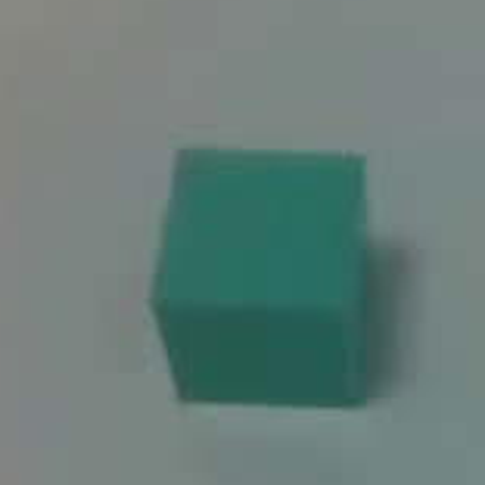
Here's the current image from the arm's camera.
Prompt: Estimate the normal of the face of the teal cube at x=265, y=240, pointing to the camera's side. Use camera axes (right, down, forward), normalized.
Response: x=-0.10, y=-0.58, z=-0.81

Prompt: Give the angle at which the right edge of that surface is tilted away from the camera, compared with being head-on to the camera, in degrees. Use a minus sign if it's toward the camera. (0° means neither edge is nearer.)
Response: -6

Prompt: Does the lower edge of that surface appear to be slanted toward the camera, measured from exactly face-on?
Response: yes

